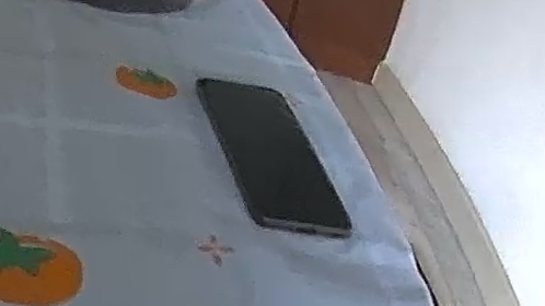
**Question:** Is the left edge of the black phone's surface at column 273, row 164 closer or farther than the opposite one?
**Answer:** closer

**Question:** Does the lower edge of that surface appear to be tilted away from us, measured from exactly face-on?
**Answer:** no

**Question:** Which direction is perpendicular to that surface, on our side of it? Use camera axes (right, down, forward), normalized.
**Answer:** x=0.31, y=-0.79, z=-0.53

